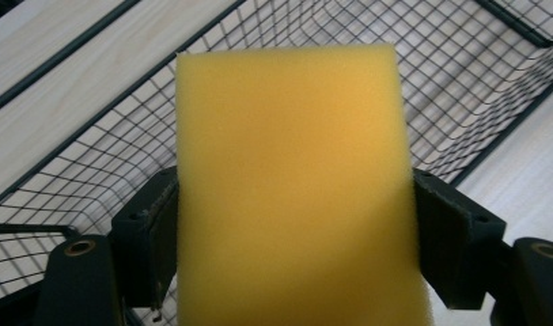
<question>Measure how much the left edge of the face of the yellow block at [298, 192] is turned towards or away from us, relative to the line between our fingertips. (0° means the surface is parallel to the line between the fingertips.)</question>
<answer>0°.</answer>
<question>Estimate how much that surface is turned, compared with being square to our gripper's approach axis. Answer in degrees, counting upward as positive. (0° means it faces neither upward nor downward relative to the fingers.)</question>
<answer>24</answer>
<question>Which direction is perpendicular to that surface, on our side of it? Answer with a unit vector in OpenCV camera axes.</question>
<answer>(0.04, -0.12, -0.99)</answer>
